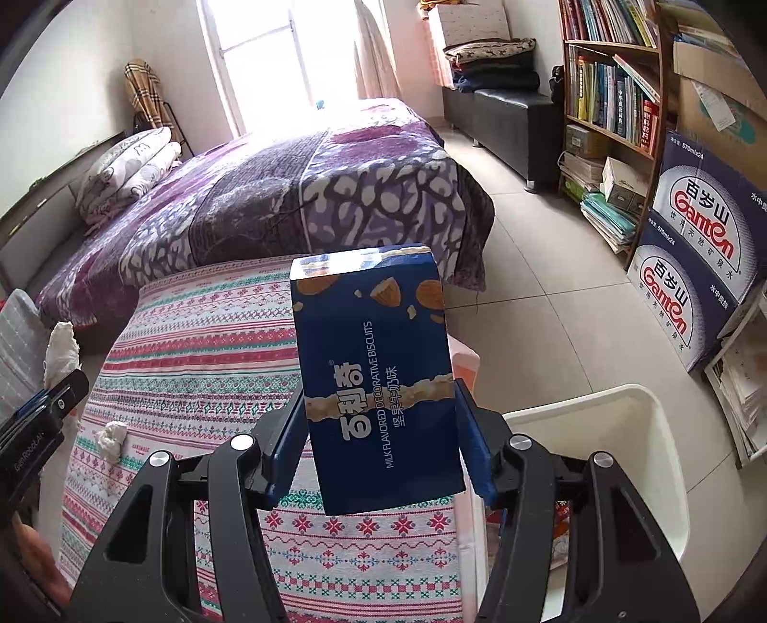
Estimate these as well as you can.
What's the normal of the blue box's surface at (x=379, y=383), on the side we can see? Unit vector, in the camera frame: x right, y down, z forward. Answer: x=0.07, y=-0.14, z=-0.99
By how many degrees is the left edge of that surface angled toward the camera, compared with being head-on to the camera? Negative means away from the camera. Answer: 3
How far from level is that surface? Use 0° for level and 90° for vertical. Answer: 36°
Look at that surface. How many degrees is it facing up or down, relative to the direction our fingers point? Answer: 23° up
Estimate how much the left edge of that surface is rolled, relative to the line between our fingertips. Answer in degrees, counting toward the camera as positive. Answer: 4
